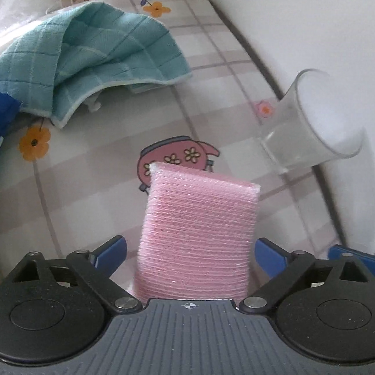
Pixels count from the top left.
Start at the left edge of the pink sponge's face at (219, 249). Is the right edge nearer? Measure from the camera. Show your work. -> Normal (right, down, forward): x=0.07, y=-0.18, z=-0.98
Result: no
